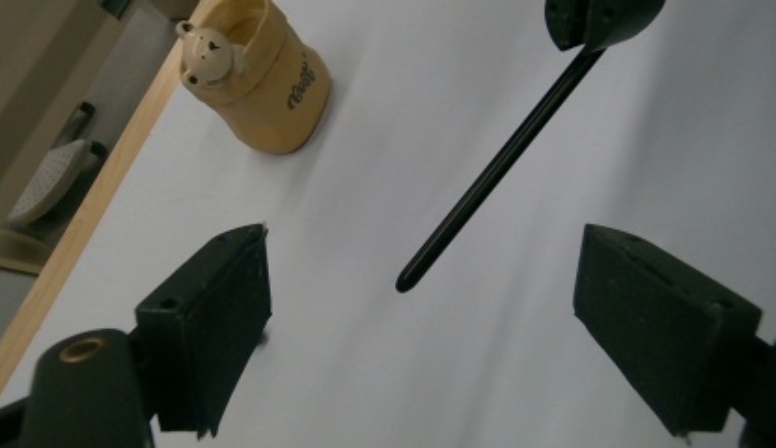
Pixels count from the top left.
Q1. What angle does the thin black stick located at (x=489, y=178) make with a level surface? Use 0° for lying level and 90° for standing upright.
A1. 1°

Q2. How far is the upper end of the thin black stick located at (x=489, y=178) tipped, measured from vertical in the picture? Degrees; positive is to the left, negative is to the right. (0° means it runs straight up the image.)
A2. -39

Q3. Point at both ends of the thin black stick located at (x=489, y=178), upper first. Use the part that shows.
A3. (x=595, y=46) and (x=399, y=291)

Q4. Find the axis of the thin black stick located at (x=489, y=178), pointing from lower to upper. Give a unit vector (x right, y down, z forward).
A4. [0.63, -0.78, 0.04]

